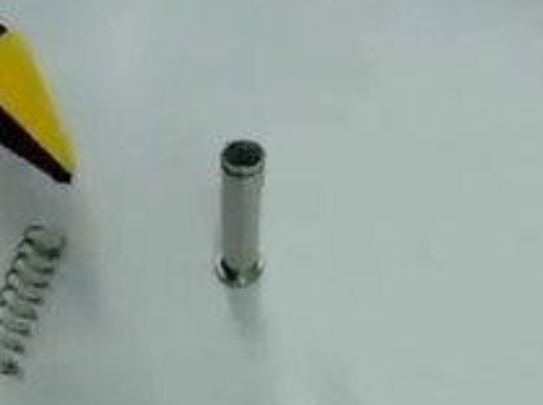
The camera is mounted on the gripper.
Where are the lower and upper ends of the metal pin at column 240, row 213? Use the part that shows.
column 238, row 286 and column 243, row 141
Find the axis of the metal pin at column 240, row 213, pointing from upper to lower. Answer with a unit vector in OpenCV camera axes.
x=-0.07, y=0.60, z=0.79
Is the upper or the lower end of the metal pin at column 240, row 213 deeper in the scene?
Lower.
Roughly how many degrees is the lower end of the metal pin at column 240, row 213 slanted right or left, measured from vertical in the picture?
Left by 2 deg.
